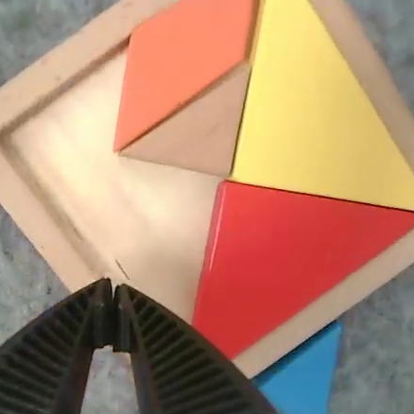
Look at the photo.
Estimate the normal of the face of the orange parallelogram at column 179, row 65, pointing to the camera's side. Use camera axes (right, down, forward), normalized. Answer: (0.17, 0.03, -0.99)
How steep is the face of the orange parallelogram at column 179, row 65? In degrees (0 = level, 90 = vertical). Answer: 3 degrees
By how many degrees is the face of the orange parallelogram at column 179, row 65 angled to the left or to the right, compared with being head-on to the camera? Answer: To the right by 6 degrees
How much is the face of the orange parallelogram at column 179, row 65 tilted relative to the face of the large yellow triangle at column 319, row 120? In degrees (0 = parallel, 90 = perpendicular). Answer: 4 degrees
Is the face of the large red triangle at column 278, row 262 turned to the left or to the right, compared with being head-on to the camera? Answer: To the right
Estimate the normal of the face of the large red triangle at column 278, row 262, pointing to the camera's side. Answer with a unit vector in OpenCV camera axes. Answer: (0.22, 0.07, -0.97)
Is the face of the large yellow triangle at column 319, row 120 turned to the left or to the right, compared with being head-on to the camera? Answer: To the right
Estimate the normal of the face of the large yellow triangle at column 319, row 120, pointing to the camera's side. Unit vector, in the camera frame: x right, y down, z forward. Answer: (0.23, 0.04, -0.97)
